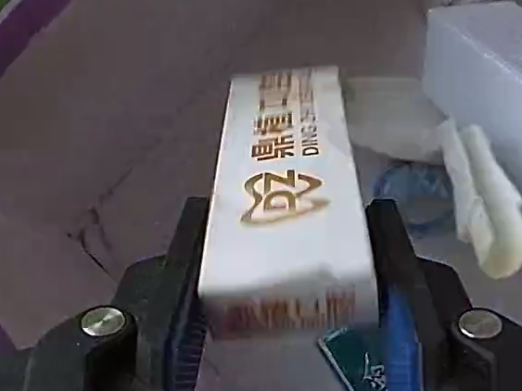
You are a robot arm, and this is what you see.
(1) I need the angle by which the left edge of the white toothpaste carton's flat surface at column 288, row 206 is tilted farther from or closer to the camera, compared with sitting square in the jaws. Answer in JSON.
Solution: {"direction": "farther", "degrees": 5}
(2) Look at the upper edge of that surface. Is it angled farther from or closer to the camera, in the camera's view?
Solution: Farther.
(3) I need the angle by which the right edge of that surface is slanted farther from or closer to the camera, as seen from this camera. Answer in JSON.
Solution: {"direction": "closer", "degrees": 5}
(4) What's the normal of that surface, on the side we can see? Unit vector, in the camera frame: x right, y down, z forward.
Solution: x=-0.10, y=-0.69, z=-0.72
